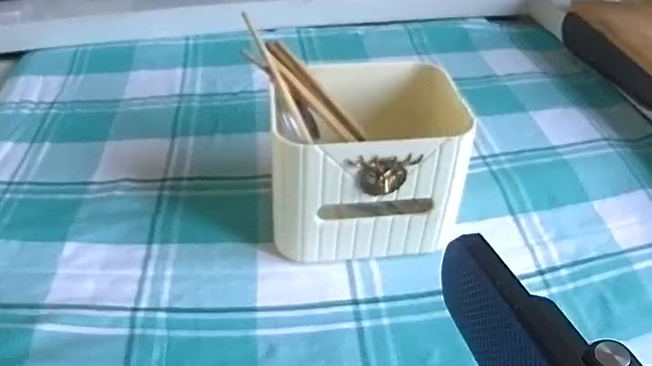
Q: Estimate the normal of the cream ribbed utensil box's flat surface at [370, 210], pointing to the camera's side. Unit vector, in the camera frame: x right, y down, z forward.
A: x=0.11, y=0.64, z=-0.76
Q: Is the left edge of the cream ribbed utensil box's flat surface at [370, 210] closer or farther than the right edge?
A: Closer.
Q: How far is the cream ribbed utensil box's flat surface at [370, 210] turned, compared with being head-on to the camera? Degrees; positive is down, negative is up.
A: 43
